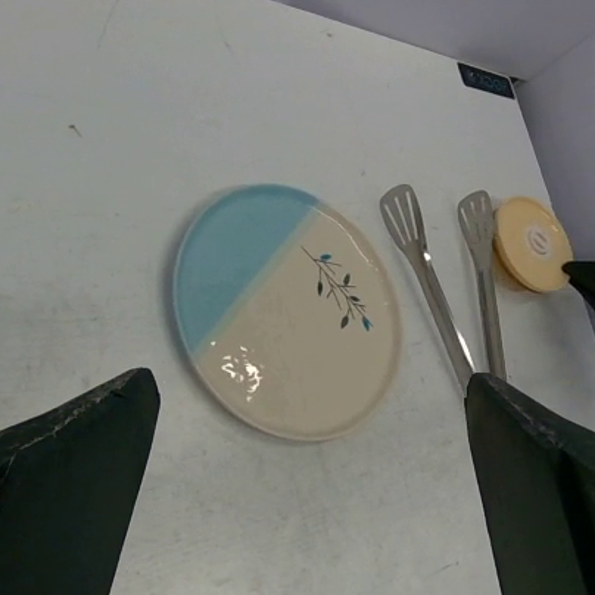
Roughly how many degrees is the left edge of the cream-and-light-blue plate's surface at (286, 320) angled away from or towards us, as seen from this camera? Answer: 32° towards
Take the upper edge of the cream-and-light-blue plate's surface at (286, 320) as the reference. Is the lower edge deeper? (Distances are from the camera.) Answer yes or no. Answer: no
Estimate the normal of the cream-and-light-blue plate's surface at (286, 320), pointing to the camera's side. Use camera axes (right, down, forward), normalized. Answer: [0.52, -0.31, -0.80]
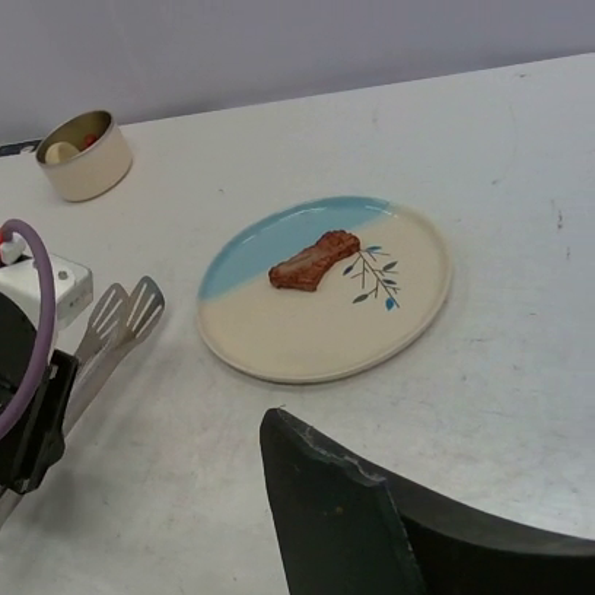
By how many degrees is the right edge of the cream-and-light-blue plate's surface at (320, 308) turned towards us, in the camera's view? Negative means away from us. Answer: 15
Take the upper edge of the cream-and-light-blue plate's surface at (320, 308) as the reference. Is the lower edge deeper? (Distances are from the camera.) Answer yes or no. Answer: no
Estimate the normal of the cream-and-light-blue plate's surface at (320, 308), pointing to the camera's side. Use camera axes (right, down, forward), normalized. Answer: [-0.22, -0.68, -0.70]
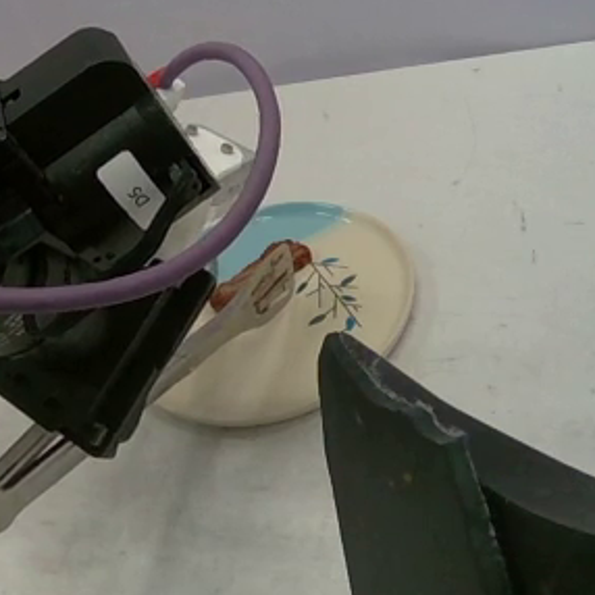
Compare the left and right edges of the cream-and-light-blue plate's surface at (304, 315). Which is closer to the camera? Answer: right
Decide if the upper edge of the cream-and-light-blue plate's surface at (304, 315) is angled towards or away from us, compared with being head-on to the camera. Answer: away
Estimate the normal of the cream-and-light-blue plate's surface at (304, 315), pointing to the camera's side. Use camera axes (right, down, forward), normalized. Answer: [-0.25, -0.71, -0.66]
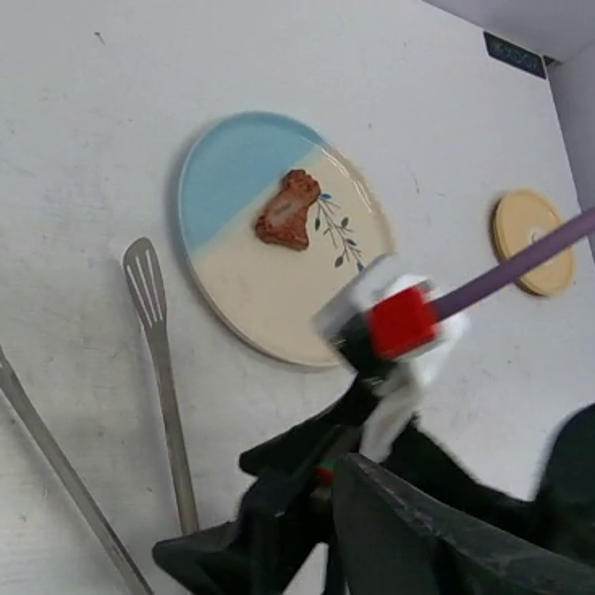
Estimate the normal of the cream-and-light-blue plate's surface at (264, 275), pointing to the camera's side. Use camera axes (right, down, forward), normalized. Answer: [0.61, -0.33, -0.72]
